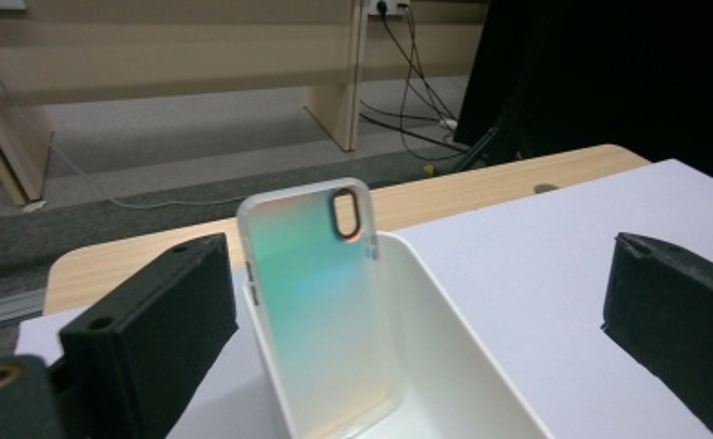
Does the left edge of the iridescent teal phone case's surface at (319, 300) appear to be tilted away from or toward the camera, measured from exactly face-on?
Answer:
Toward the camera
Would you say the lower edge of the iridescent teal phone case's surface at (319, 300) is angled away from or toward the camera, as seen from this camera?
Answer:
Away from the camera
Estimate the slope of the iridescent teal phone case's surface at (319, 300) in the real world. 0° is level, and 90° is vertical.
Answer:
68°
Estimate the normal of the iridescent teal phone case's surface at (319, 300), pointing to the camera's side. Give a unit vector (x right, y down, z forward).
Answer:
x=0.50, y=0.25, z=-0.83
